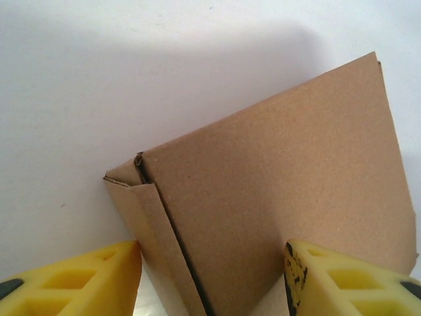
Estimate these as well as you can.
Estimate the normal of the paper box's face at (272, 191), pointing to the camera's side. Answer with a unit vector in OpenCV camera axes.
x=0.55, y=-0.01, z=-0.83

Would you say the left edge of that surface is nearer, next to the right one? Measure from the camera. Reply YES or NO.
YES

